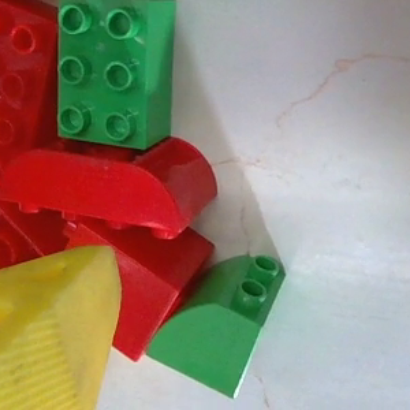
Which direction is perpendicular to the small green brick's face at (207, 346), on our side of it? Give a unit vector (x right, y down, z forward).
[-0.37, 0.34, -0.86]
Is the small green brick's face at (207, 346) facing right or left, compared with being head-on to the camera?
Left.
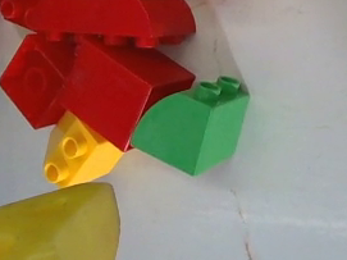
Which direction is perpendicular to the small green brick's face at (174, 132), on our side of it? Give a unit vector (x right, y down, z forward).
[-0.57, 0.21, -0.80]
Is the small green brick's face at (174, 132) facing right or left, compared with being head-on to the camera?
Left.
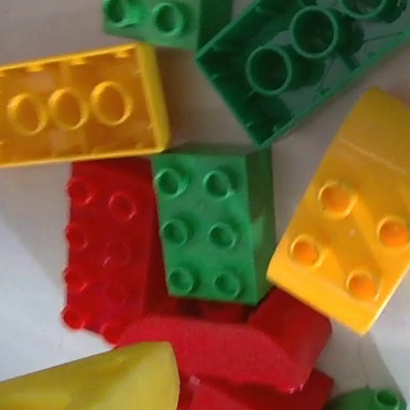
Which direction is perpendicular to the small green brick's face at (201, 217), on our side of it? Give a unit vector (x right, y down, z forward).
[-0.48, 0.28, -0.83]
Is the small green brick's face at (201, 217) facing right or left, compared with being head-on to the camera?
Left.
